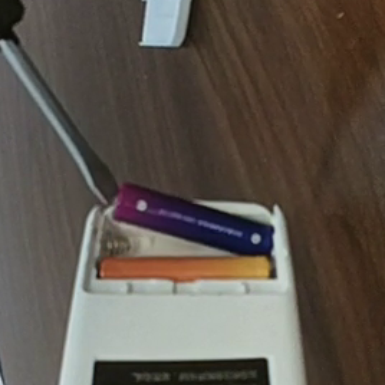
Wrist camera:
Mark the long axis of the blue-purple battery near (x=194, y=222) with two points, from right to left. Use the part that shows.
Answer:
(x=273, y=244) and (x=116, y=200)
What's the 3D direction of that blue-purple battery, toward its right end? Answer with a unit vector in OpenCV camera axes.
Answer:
(0.96, 0.27, 0.03)
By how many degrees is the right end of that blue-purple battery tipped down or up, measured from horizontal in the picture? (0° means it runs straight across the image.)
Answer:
down by 16°
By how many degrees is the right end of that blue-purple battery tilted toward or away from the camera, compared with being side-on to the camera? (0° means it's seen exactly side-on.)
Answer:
away by 3°
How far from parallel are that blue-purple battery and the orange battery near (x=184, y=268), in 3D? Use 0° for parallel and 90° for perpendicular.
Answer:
16°
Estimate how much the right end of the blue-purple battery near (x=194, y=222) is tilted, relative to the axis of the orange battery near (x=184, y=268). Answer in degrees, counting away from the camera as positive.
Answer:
1
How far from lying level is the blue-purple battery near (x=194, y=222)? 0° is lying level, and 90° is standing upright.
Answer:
50°
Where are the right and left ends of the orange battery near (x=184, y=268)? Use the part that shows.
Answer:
(x=270, y=268) and (x=98, y=268)
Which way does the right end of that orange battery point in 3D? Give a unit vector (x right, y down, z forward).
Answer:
(1.00, 0.00, 0.02)
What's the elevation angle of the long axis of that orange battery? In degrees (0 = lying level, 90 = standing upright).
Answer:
53°
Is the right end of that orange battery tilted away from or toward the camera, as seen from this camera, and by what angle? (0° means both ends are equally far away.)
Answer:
0°
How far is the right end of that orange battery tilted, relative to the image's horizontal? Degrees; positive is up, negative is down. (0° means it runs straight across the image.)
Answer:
0
